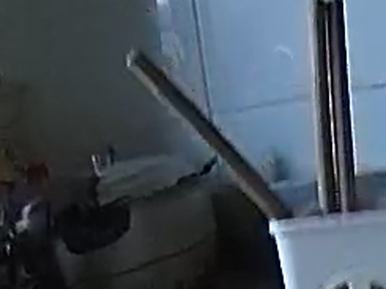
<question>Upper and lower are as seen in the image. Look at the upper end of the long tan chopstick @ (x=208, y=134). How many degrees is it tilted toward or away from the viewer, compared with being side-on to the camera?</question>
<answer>toward the viewer by 3 degrees</answer>
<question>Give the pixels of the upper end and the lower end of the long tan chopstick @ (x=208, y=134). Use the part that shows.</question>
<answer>(x=129, y=51) and (x=286, y=219)</answer>
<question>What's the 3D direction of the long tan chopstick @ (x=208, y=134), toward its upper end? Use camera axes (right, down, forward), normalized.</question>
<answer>(-0.66, -0.75, -0.06)</answer>
